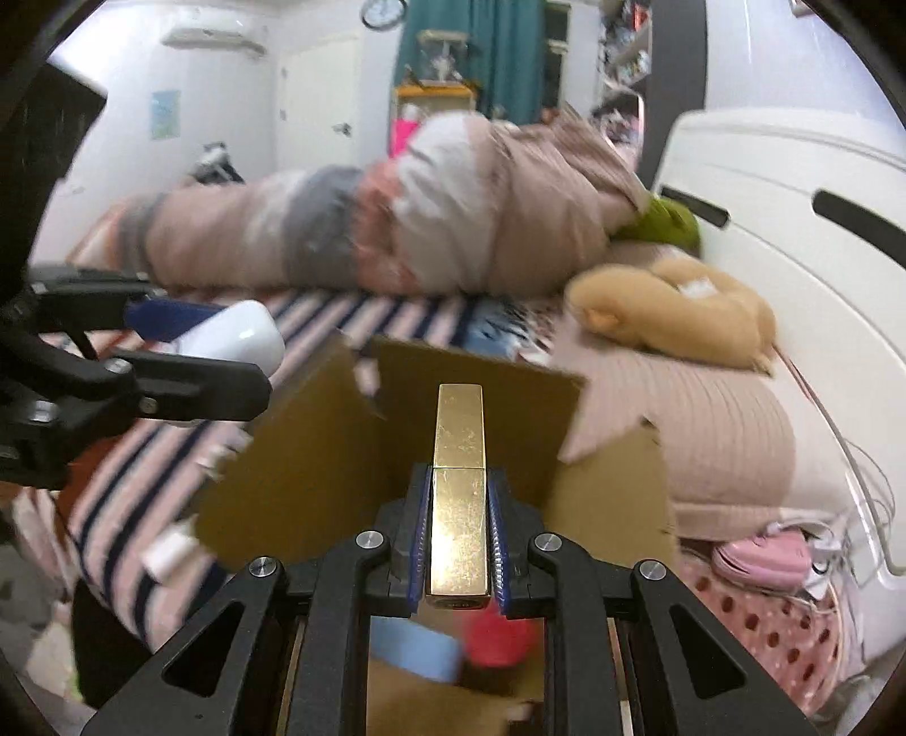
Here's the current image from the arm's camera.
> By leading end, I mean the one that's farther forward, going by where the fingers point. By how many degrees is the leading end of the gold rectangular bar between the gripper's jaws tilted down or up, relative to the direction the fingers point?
26 degrees up
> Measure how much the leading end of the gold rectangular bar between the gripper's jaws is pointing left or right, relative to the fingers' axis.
1 degree right
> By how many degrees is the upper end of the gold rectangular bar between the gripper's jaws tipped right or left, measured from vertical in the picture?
0 degrees
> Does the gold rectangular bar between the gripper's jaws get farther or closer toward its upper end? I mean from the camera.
farther
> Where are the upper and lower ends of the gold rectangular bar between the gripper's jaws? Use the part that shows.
[457, 384] and [457, 608]
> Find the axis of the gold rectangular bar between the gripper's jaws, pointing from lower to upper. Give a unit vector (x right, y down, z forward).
[0.01, -0.61, 0.79]
